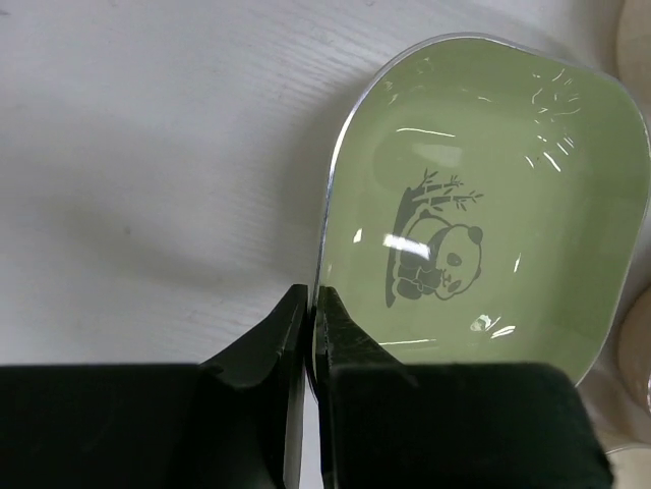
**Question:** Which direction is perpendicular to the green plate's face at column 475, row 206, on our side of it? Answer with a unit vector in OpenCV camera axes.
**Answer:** x=0.18, y=0.24, z=-0.95

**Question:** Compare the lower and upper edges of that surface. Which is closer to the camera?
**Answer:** upper

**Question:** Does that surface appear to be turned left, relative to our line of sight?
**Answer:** no

